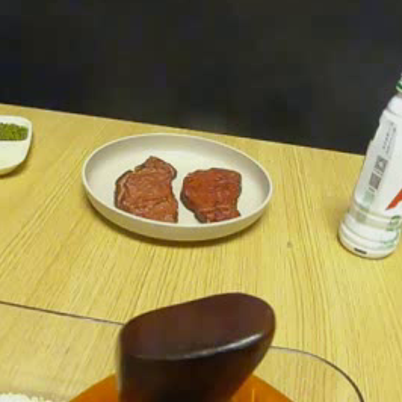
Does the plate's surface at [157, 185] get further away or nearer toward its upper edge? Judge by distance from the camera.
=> Further away.
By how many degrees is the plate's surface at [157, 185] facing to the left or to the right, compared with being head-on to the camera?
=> 7° to the right.
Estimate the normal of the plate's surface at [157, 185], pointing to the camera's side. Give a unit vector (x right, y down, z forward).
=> [0.12, -0.79, -0.60]
